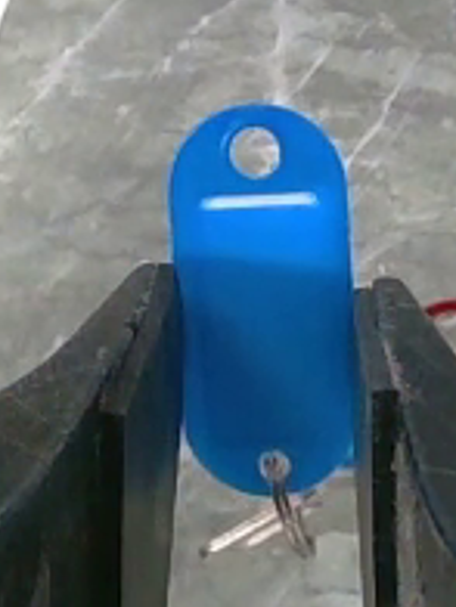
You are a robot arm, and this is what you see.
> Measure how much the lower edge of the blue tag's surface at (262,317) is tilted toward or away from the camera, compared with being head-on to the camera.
away by 14 degrees
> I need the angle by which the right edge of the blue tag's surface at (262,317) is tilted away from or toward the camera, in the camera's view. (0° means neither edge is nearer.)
toward by 5 degrees
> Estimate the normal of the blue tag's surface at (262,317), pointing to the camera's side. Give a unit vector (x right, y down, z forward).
x=-0.11, y=0.23, z=-0.97
